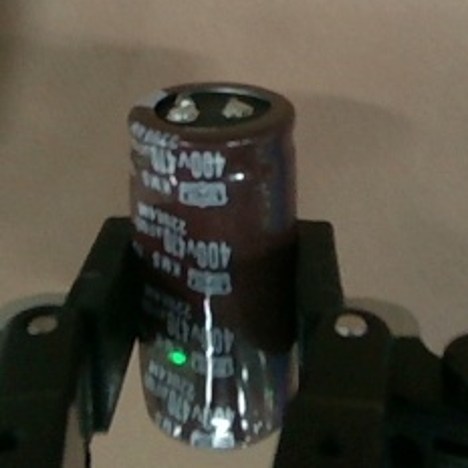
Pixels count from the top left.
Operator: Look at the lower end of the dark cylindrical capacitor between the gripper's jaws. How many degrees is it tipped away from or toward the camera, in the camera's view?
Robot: Away by 28°.
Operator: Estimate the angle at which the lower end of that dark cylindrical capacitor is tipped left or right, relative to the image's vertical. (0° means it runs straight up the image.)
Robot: Right by 3°.
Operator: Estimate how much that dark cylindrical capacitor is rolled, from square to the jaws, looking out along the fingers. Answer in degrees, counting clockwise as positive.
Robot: -1
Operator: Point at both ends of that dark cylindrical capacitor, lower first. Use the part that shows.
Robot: (225,447) and (206,84)
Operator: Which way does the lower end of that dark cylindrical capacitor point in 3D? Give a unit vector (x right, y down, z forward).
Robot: [0.05, 0.90, 0.44]
